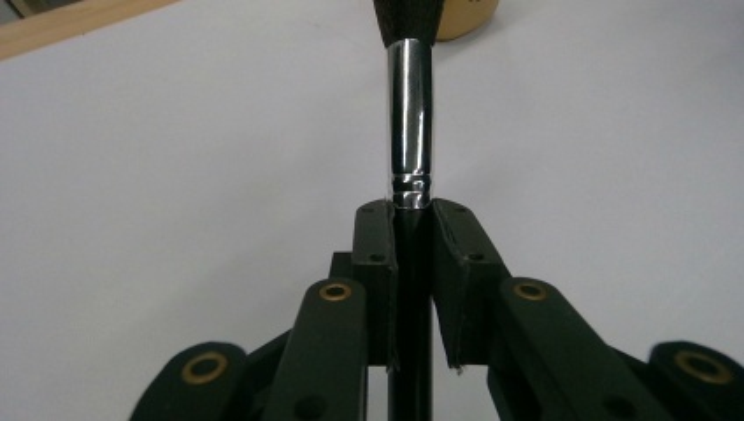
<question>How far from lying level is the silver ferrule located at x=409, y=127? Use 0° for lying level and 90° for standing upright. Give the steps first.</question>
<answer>Ends: upper x=408, y=39; lower x=410, y=207
Axis, lower to upper (right, down, forward): [-0.01, -1.00, -0.01]
Up: [-0.01, -0.53, -0.85]
Result: 33°.</answer>
